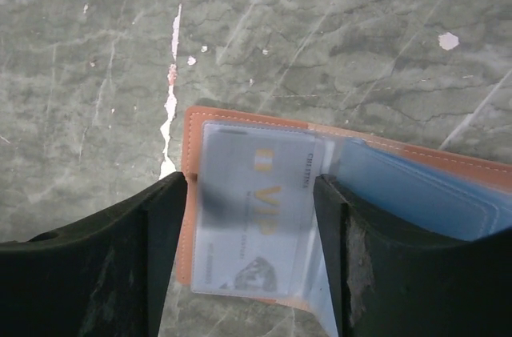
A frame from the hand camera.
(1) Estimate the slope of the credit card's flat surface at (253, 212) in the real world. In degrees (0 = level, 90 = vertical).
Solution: 7°
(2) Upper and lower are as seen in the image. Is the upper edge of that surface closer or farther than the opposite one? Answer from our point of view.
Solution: Closer
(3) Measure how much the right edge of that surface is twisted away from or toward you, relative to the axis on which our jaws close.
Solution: Toward by 4°
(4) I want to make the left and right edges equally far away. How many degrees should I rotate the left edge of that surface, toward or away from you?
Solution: Turn it toward me by 6°
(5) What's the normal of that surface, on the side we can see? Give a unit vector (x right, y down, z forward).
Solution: [-0.08, 0.34, -0.94]
